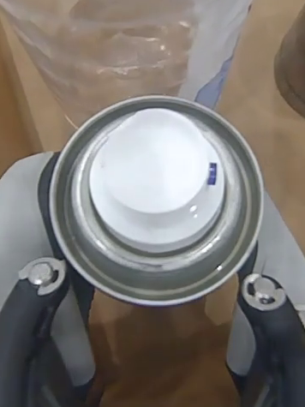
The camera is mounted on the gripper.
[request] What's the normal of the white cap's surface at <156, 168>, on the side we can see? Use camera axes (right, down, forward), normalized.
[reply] [-0.02, -0.18, -0.98]
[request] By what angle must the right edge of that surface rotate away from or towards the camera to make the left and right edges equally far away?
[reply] turn it 1 degree away from the camera
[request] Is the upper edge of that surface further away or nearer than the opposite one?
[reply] further away
